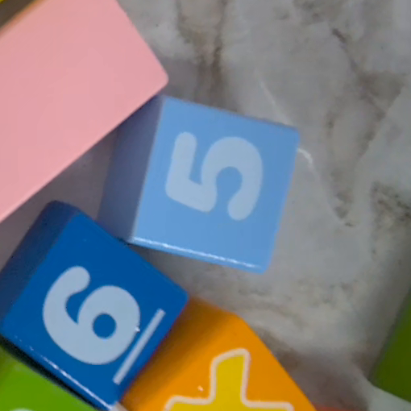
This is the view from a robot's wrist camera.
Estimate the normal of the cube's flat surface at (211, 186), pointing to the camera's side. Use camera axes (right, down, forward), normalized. x=0.59, y=0.11, z=-0.80
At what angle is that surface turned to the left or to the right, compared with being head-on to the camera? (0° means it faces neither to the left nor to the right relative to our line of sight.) Right by 37°
